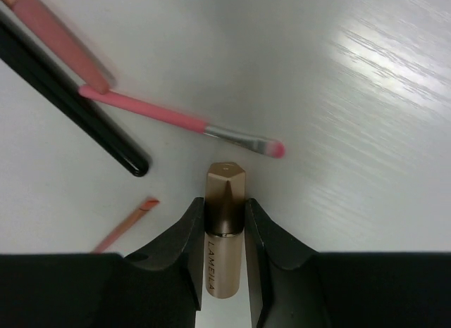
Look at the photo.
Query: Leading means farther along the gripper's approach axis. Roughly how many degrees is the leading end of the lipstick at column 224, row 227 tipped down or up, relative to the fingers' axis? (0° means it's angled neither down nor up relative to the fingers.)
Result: 61 degrees up
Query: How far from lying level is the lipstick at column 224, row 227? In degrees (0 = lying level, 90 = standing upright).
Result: 8 degrees
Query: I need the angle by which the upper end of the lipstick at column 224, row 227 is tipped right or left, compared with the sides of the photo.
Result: 2 degrees right
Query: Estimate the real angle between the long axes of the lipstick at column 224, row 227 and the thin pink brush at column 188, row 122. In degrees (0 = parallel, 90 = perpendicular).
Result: 76 degrees
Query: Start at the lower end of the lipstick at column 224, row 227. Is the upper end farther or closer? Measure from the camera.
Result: closer
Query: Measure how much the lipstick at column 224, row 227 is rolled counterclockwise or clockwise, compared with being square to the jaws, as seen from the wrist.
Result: 3 degrees clockwise
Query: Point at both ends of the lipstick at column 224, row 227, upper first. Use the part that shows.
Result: column 226, row 162 and column 221, row 298
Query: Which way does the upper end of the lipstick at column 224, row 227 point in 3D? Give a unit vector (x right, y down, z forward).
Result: (0.03, -0.94, -0.35)
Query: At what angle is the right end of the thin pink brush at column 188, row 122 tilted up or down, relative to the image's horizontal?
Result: 18 degrees down
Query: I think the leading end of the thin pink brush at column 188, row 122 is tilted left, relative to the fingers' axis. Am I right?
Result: yes
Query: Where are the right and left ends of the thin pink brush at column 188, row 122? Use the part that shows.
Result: column 284, row 153 and column 79, row 88
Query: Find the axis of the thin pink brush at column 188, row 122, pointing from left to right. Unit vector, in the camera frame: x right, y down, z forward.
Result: (0.95, 0.31, -0.07)
